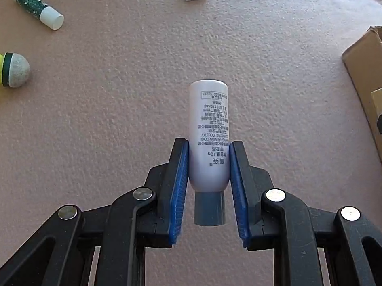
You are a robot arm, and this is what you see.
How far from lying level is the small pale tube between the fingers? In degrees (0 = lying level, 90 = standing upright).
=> 10°.
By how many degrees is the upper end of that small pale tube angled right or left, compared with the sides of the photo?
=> 1° left.
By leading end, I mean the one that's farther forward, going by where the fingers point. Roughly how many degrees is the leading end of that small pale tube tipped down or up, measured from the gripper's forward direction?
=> 57° up.
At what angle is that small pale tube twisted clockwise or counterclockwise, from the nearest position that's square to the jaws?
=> 1° counterclockwise.
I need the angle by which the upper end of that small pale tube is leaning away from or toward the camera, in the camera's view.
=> 1° away from the camera.
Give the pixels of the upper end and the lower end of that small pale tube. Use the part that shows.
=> x=208, y=80 and x=209, y=226
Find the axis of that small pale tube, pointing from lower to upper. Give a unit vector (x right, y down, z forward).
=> [0.00, -1.00, 0.06]
